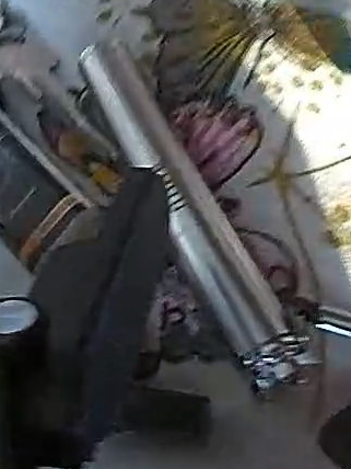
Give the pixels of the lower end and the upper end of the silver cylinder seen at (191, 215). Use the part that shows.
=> (292, 383) and (99, 42)
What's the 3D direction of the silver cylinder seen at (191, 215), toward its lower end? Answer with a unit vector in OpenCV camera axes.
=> [0.42, 0.79, -0.45]
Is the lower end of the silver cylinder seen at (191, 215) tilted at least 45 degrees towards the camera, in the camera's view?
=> no
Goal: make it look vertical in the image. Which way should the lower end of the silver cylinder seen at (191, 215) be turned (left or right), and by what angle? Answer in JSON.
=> {"turn": "left", "degrees": 29}
